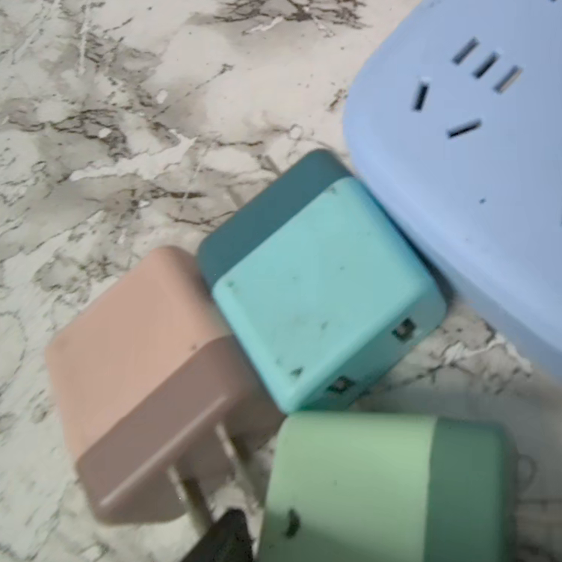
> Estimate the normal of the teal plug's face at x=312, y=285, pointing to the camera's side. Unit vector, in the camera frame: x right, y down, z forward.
[-0.44, -0.30, -0.85]
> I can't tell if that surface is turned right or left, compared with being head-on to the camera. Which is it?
Left.
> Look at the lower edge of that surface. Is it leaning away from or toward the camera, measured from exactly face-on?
Toward.
